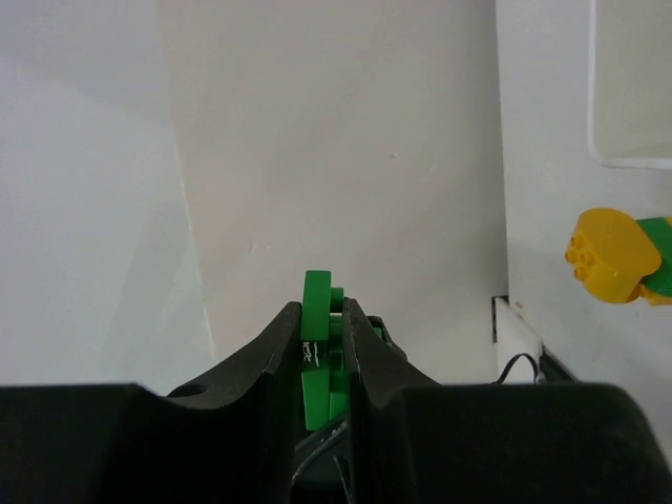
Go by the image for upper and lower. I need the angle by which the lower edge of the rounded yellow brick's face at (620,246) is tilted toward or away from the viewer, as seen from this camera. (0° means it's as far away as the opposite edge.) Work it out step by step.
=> Normal (right, down, forward): (-0.16, -0.64, -0.76)
Result: toward by 42°
